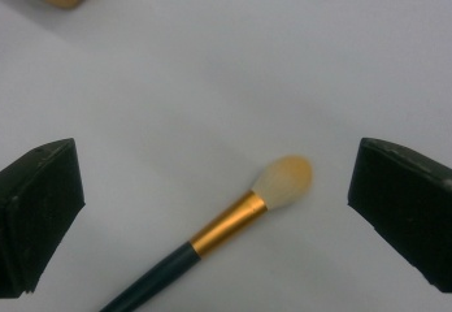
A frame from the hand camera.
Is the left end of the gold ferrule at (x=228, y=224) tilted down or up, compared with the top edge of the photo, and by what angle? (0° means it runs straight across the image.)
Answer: 37 deg down.
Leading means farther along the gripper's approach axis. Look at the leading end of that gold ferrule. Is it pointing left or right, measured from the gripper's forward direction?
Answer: Right.
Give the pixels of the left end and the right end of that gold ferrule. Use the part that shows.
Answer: (x=194, y=249) and (x=261, y=198)
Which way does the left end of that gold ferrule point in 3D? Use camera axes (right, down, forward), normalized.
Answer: x=-0.79, y=0.57, z=-0.24
